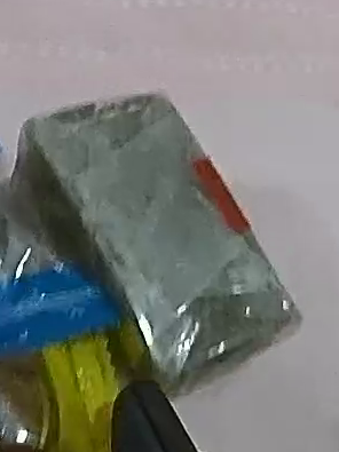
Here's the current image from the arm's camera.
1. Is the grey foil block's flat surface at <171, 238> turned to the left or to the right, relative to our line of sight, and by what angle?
23 degrees right
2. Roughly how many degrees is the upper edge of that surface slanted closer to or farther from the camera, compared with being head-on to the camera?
25 degrees farther
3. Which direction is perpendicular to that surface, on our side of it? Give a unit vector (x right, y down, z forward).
(0.35, -0.40, -0.85)
